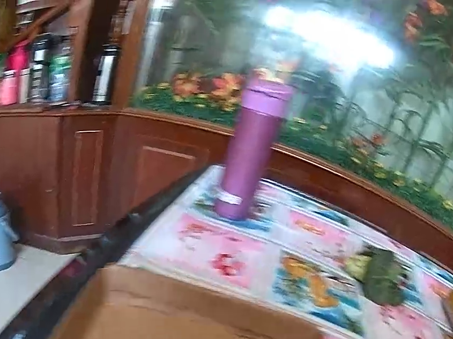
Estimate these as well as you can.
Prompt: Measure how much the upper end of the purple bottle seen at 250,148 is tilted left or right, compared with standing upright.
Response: 1 deg left

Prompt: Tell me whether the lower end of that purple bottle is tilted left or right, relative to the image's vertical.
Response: left

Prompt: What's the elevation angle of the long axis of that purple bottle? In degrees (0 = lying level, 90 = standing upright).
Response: 89 deg

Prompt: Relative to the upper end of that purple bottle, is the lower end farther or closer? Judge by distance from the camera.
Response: farther

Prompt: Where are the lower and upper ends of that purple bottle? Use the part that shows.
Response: 228,219 and 273,78

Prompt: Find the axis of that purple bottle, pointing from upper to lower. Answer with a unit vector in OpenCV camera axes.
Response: [-0.25, 0.92, 0.29]

